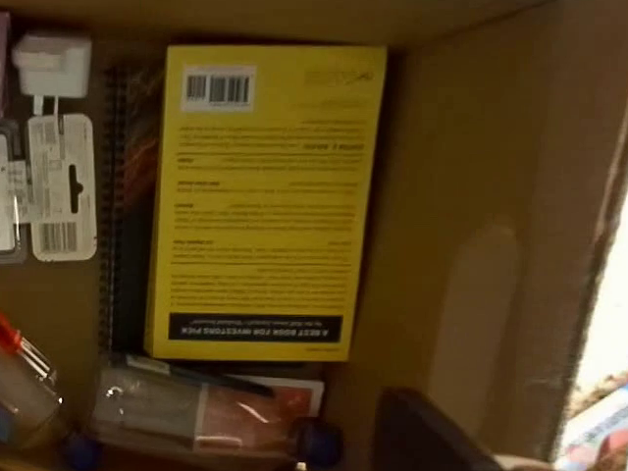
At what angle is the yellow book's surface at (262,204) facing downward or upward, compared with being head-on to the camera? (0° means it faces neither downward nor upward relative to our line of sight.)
down by 4°
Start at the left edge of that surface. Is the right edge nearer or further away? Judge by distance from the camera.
further away
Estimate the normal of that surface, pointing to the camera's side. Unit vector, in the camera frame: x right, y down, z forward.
x=0.29, y=0.12, z=-0.95
